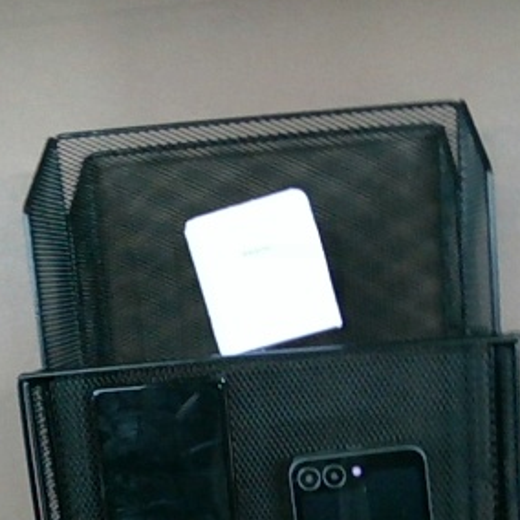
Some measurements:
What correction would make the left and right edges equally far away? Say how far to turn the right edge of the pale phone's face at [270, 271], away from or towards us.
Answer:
turn it away from us by 2 deg
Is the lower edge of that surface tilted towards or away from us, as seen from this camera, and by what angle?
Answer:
towards us by 3 deg
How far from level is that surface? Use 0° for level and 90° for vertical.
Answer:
2 deg
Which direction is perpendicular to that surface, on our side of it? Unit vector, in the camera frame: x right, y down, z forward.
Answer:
x=-0.05, y=-0.06, z=-1.00
